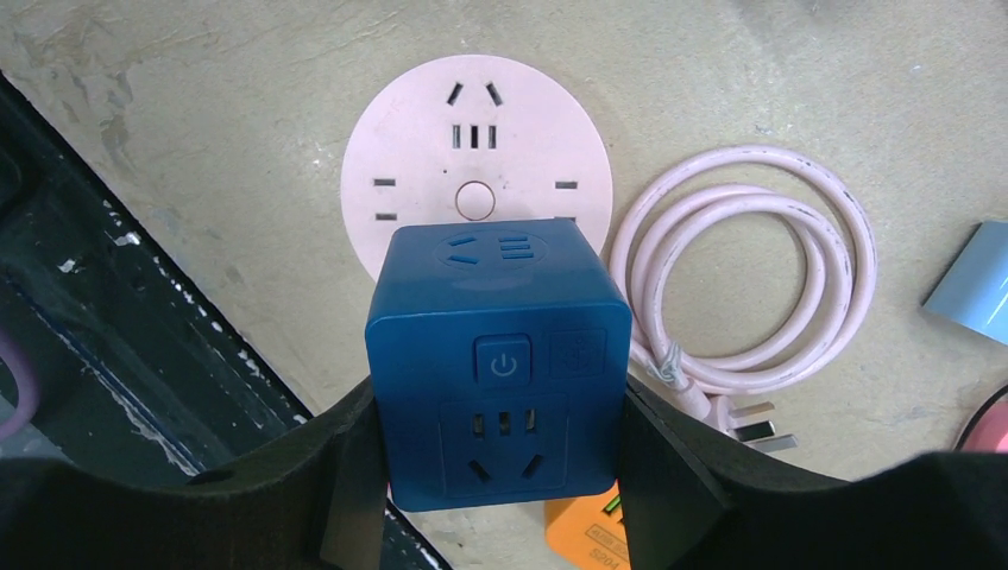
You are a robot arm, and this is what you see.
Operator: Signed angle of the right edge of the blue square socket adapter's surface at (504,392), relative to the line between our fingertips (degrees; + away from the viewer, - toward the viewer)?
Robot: 5
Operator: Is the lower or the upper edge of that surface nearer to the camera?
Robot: upper
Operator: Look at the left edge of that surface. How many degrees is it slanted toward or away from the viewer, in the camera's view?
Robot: 5° toward
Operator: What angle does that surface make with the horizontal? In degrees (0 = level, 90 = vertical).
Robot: 9°
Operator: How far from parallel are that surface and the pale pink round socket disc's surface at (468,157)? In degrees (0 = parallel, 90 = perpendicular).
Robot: 9°
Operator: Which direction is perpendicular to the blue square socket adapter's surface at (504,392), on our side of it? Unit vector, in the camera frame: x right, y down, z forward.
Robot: x=0.07, y=0.35, z=-0.94
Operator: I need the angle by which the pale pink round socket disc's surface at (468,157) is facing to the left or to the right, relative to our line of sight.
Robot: 7° left
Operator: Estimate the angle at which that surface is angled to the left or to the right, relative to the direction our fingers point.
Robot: 3° left
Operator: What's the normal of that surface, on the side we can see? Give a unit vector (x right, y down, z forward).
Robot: x=-0.06, y=0.27, z=-0.96
